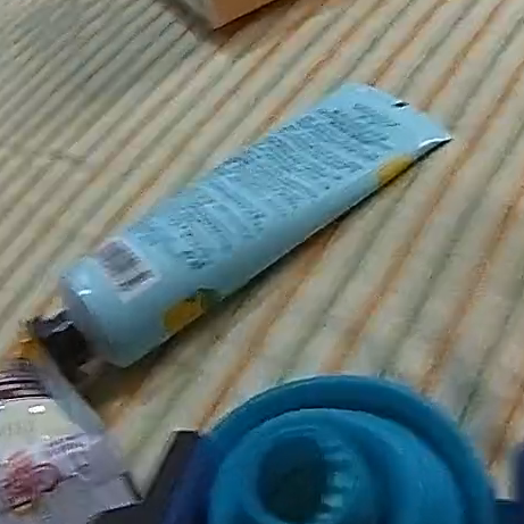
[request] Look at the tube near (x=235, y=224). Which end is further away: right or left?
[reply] right
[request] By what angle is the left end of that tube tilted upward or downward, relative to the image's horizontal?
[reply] down by 35 deg
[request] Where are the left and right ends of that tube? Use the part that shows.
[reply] (x=50, y=358) and (x=425, y=97)
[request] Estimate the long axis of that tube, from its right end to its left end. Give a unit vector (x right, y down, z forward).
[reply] [-0.72, 0.54, -0.44]
